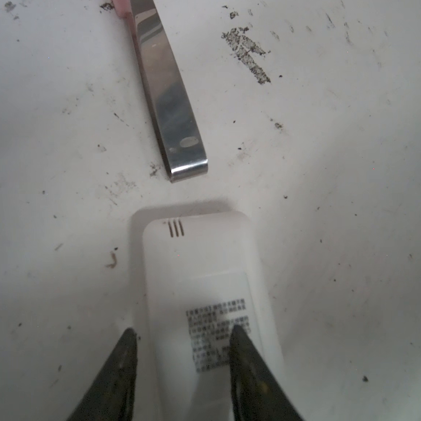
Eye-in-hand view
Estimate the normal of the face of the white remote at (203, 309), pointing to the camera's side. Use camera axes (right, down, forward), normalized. [0.28, -0.28, -0.92]
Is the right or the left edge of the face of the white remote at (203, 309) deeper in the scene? The right edge.
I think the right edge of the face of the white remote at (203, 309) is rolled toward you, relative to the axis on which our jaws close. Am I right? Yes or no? No.
